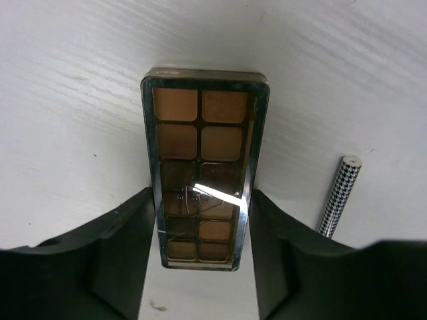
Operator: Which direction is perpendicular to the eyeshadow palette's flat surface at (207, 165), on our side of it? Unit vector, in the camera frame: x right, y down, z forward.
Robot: x=-0.01, y=0.54, z=-0.84
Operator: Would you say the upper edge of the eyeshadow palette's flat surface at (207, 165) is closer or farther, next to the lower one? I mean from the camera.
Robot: closer
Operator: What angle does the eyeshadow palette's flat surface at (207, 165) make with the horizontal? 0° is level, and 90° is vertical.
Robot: 2°
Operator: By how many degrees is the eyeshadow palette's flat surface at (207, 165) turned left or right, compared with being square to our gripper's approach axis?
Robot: left by 1°
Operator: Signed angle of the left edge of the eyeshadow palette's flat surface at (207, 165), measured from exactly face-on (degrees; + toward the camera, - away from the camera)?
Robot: -2
